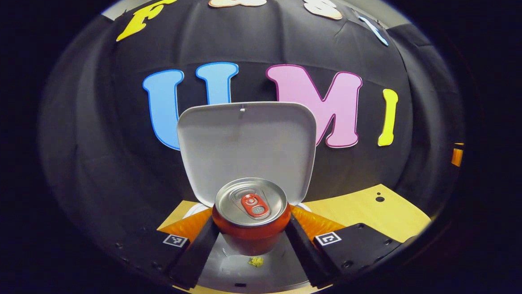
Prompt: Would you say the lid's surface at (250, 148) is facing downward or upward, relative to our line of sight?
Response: Down.

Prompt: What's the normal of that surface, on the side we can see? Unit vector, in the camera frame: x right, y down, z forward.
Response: [0.03, 0.35, -0.94]

